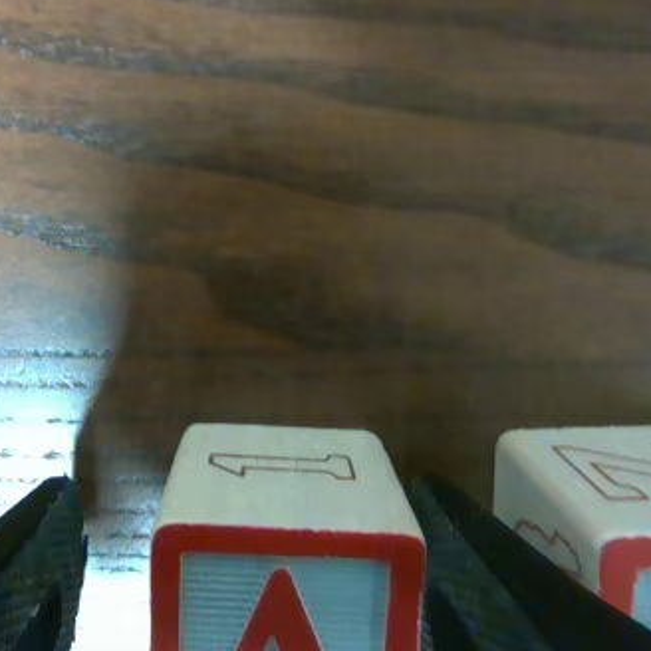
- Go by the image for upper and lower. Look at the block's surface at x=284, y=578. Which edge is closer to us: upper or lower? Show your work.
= Normal (right, down, forward): (0.10, 0.14, -0.98)
Result: upper
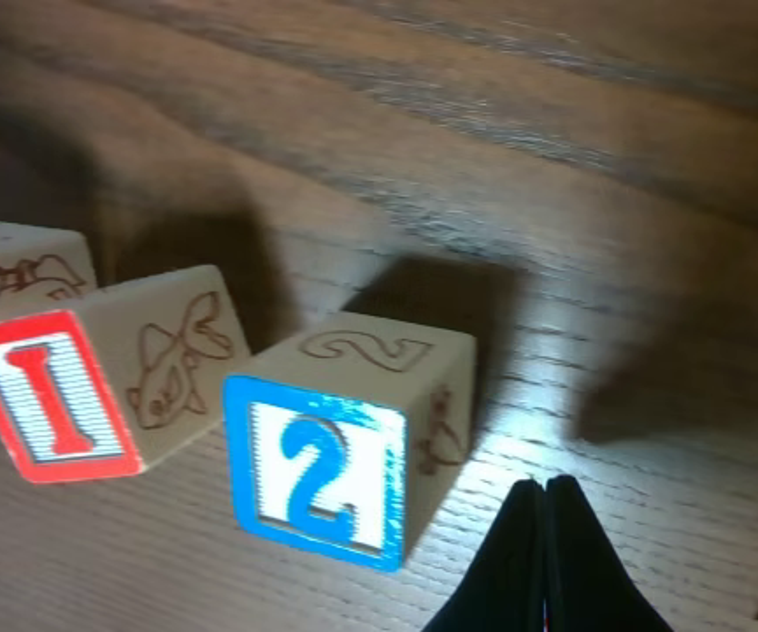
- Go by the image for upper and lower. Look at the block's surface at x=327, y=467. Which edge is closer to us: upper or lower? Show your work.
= Normal (right, down, forward): (-0.45, 0.29, -0.85)
Result: upper
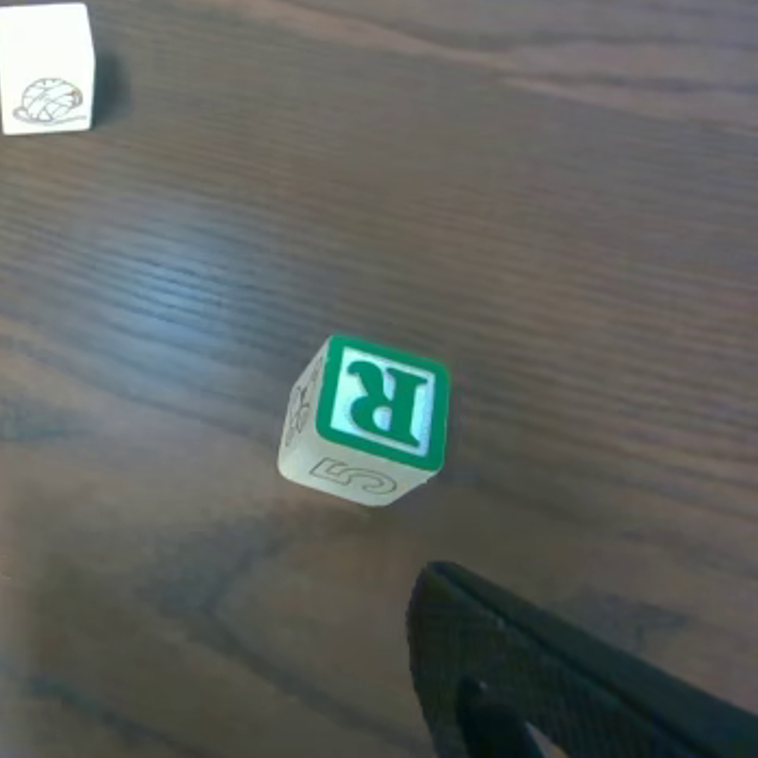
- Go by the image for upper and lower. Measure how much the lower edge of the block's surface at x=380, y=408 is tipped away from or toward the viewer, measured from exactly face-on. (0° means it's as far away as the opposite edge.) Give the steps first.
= Normal (right, down, forward): (0.34, -0.42, -0.84)
Result: 24 degrees toward
